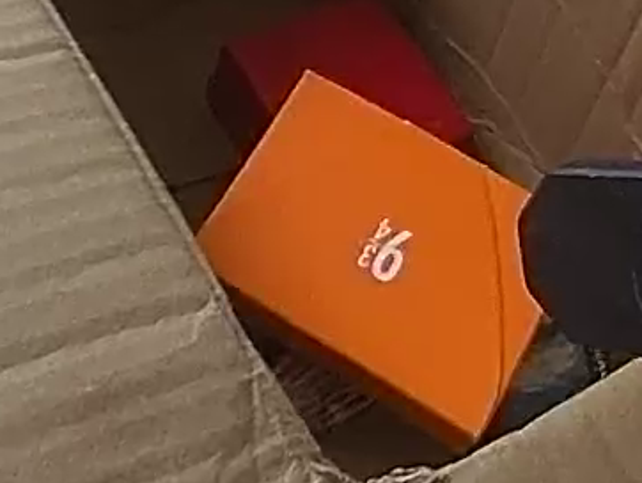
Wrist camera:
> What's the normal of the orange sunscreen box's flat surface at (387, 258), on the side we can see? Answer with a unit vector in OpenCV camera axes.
x=0.10, y=-0.41, z=-0.91
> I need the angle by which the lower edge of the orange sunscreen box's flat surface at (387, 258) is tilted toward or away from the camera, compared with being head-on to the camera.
toward by 24 degrees
